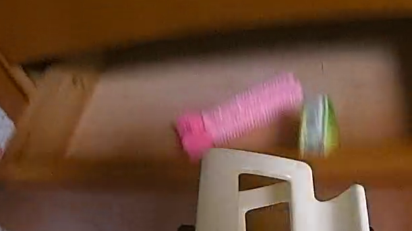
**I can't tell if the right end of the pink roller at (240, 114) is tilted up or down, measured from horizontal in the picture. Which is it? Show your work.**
Ends: right (301, 86); left (180, 142)
Result: Up.

